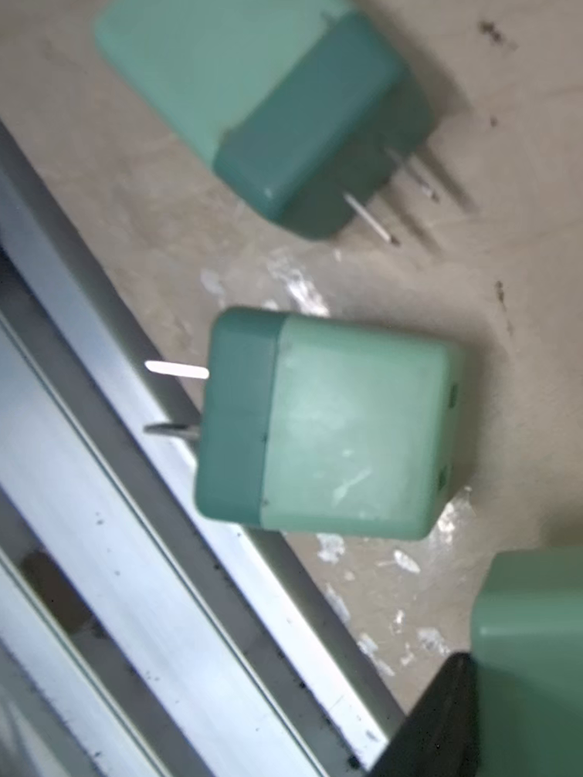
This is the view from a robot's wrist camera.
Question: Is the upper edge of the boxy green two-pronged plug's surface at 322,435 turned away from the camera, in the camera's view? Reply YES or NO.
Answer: NO

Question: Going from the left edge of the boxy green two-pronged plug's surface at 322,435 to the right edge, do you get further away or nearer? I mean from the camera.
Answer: Nearer.

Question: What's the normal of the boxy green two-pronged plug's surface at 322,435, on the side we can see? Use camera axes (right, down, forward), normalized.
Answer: x=-0.39, y=0.07, z=-0.92

